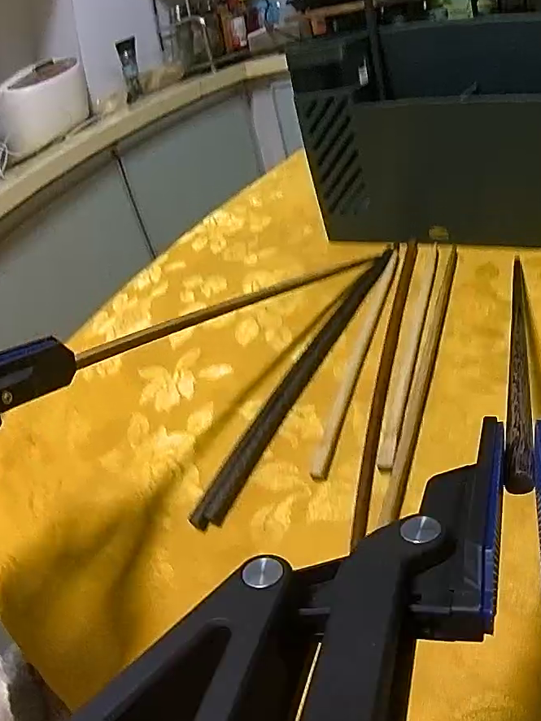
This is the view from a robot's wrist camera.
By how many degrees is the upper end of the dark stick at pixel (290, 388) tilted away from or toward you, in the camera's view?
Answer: Away by 37 degrees
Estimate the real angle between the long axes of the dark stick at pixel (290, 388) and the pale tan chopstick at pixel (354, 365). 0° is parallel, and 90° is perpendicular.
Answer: 10 degrees
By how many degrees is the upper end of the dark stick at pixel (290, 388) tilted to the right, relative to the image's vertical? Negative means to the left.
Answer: 34
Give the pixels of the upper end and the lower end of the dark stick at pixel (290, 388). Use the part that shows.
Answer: (389, 251) and (201, 530)
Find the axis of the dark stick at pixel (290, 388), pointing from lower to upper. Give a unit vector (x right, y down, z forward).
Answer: [0.52, -0.65, 0.56]
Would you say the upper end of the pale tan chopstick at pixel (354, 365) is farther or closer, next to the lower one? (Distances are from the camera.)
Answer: Farther
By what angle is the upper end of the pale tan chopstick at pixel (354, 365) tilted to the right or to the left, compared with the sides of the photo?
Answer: Right by 19 degrees
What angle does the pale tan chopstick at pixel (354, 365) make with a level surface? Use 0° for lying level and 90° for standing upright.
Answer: 1 degree
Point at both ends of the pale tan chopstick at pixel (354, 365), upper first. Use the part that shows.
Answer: (397, 251) and (317, 480)
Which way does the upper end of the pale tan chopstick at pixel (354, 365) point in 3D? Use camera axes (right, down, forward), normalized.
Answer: [0.37, -0.66, 0.65]
